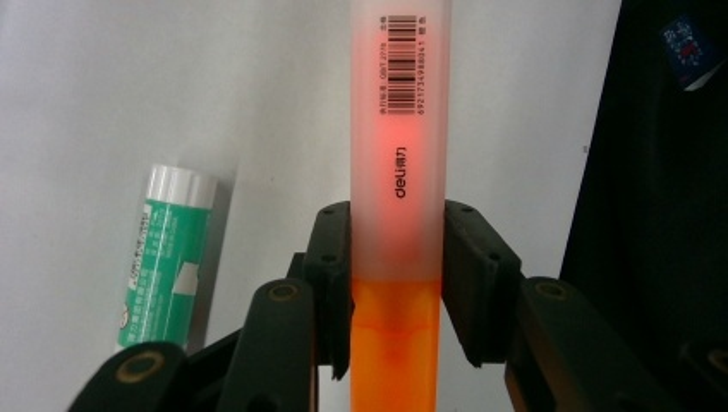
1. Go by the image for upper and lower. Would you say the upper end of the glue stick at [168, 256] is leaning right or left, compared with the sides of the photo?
Right
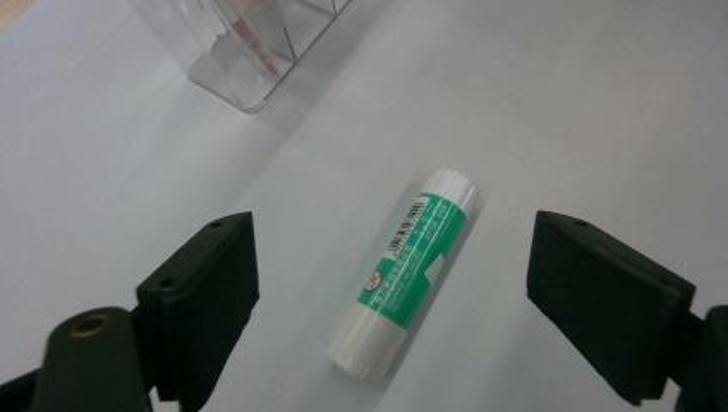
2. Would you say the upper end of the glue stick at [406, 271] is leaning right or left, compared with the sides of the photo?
Right
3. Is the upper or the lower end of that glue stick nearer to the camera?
Lower
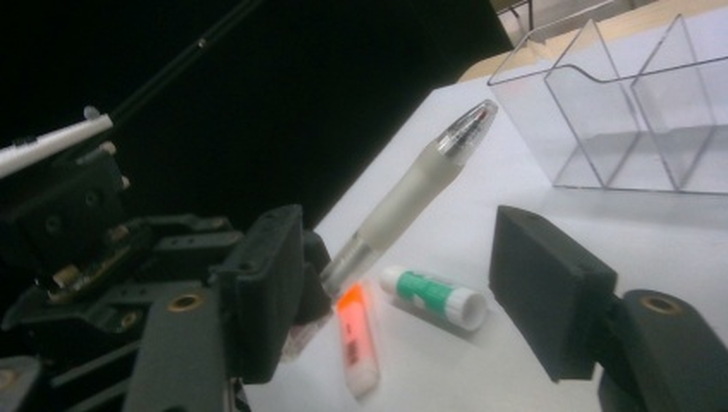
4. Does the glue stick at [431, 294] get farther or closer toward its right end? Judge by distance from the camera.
Closer
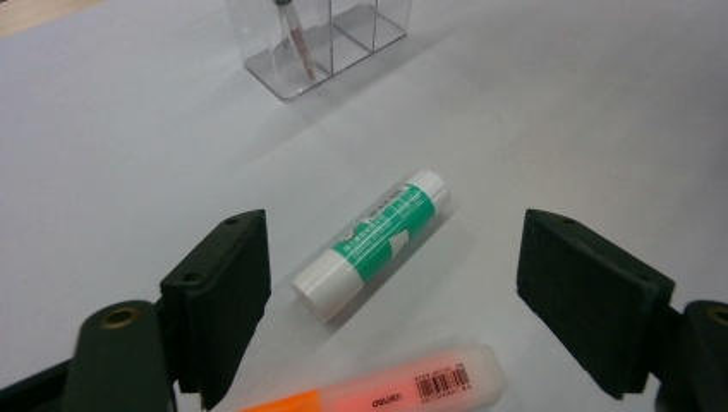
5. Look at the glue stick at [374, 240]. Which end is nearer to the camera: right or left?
Left
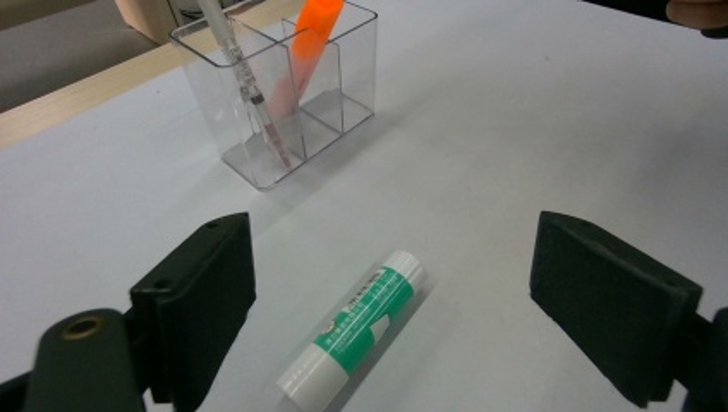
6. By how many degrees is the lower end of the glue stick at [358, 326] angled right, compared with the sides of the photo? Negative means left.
-40
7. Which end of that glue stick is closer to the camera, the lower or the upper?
Lower
